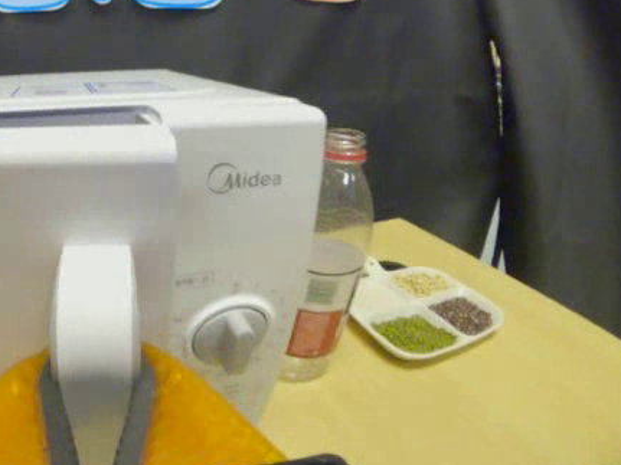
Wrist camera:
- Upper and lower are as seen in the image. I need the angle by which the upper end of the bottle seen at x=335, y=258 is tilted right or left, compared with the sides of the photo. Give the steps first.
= Ends: upper x=352, y=130; lower x=300, y=383
Result: 11° right
